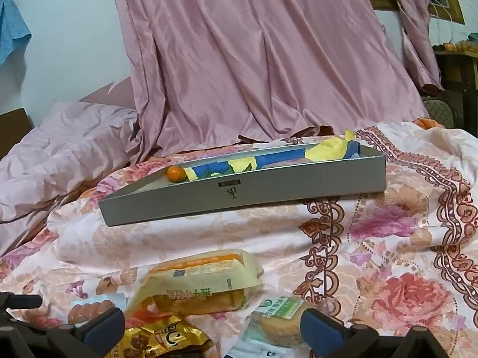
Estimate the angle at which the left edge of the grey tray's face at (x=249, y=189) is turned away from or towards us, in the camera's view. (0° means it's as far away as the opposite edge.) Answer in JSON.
{"direction": "away", "degrees": 7}
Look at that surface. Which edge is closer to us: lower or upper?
Upper
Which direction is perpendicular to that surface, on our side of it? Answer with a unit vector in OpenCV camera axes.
[-0.15, 0.37, -0.92]
